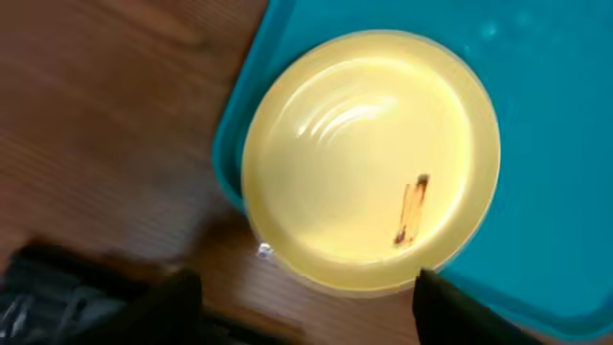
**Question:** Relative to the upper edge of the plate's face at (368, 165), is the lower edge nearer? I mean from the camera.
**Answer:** no

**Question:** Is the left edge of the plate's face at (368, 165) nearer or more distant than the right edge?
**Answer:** nearer

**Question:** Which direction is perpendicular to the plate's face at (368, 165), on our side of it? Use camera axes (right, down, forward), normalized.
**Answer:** [0.09, 0.29, -0.95]

